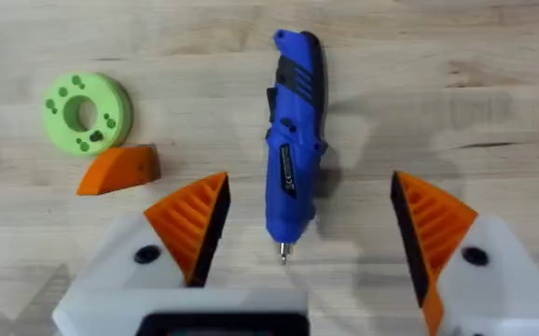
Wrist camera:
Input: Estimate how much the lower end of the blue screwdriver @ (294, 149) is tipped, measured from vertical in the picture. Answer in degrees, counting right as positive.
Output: -5
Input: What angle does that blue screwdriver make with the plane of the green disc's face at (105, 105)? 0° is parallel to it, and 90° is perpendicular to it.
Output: 3°
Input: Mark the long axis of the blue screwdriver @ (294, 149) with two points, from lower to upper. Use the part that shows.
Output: (283, 263) and (305, 31)
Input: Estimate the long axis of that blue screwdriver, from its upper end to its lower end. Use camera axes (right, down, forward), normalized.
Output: [-0.09, 0.99, 0.04]
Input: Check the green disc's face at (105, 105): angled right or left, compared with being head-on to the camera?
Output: Left
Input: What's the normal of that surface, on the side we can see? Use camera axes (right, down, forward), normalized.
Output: [-0.17, 0.08, -0.98]
